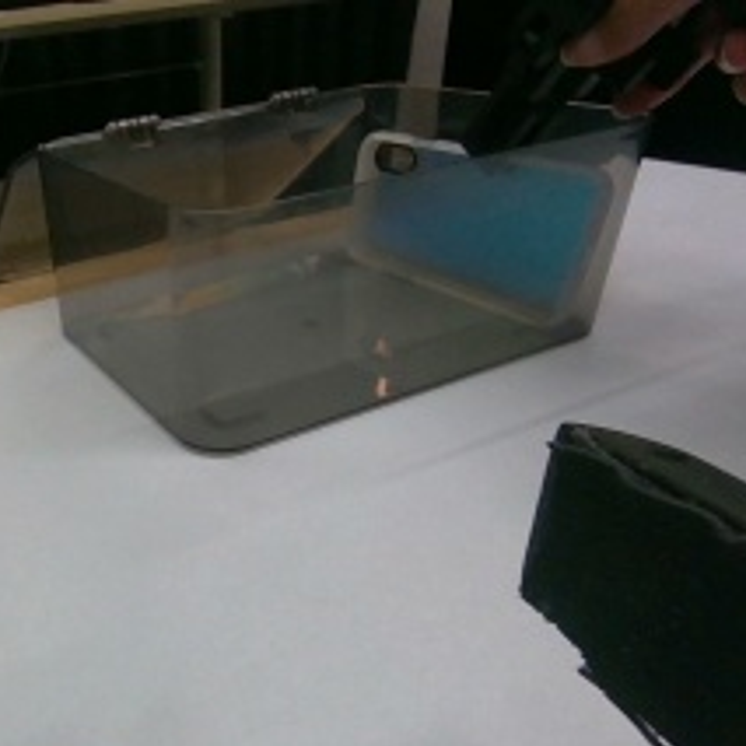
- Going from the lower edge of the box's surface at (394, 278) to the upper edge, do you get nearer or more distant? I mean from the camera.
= nearer
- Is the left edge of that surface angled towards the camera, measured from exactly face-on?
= yes
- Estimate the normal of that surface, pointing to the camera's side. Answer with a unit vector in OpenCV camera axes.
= (0.64, 0.39, -0.66)
